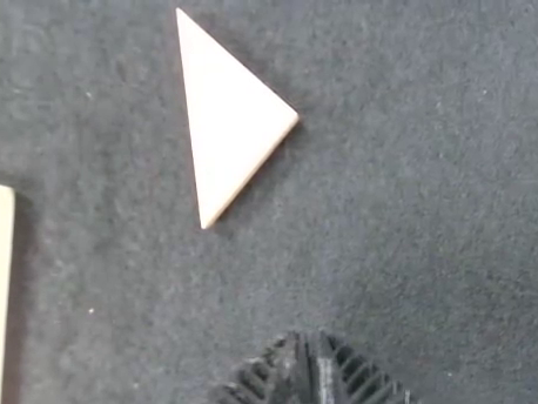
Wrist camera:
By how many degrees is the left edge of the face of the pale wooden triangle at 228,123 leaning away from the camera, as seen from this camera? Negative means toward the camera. 11
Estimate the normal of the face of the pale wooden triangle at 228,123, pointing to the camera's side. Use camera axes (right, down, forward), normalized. x=-0.13, y=0.04, z=-0.99
